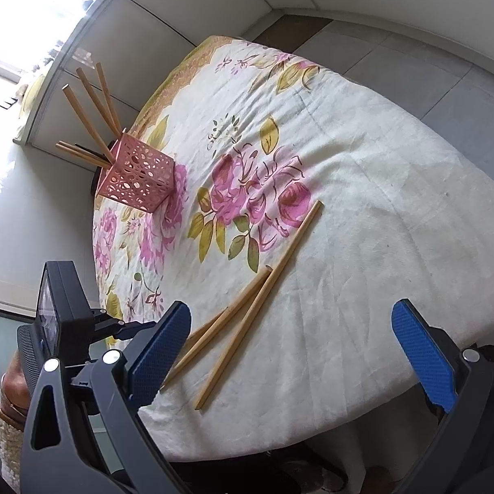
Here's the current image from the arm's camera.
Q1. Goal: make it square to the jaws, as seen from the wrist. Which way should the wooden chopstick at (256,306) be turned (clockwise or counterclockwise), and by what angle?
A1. turn it counterclockwise by 31°

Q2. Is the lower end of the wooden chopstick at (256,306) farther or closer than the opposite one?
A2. farther

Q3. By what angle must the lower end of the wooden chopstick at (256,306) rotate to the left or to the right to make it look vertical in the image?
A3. turn it to the right by 31°

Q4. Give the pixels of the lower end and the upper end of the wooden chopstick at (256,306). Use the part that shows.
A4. (194,409) and (318,200)

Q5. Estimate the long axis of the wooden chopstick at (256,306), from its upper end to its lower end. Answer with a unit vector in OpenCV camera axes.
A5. (-0.48, 0.86, 0.18)

